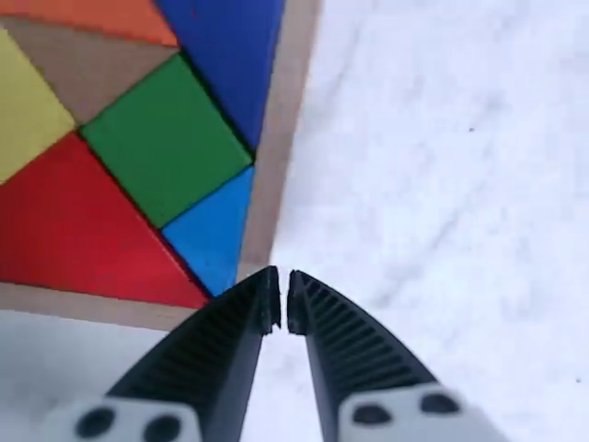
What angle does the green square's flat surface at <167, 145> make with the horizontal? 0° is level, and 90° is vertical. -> 2 deg
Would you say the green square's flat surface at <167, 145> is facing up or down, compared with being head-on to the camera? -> down
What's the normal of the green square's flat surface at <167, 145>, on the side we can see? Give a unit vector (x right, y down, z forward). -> (-0.02, 0.33, -0.94)
